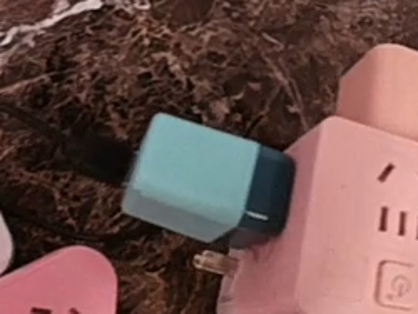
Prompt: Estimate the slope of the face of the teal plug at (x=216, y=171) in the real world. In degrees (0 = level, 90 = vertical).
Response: 3°.

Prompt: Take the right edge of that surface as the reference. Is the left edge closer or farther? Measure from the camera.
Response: Closer.

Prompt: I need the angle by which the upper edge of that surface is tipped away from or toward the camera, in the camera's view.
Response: Away from the camera by 16°.

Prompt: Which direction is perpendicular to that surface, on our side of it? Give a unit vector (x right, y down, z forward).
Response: [0.20, -0.30, -0.93]

